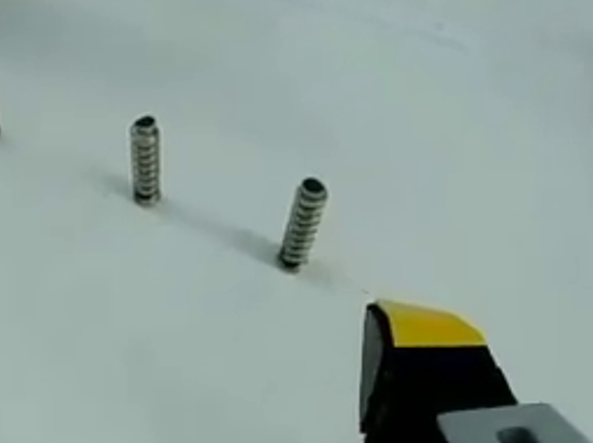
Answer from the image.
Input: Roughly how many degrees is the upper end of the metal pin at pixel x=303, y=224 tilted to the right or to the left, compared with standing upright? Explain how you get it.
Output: Ends: upper x=316, y=179; lower x=288, y=270
Axis, lower to upper (right, down, forward): (0.22, -0.76, -0.61)
Up: (0.18, -0.68, -0.71)
Result: 0°
